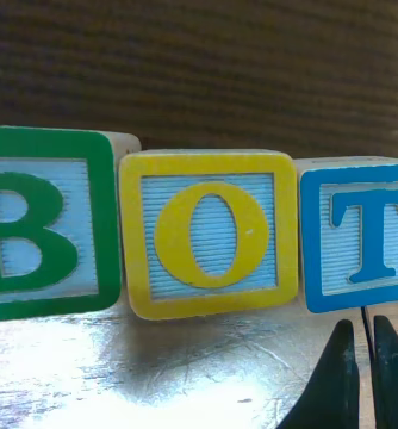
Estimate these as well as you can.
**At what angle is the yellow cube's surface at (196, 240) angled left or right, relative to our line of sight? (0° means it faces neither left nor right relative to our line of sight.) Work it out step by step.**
Normal (right, down, forward): x=-0.03, y=0.18, z=-0.98
Result: Left by 2 deg.

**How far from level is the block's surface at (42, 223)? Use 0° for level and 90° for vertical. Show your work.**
Normal (right, down, forward): x=-0.01, y=0.17, z=-0.99
Up: x=-0.02, y=0.18, z=-0.98
Result: 1 deg.

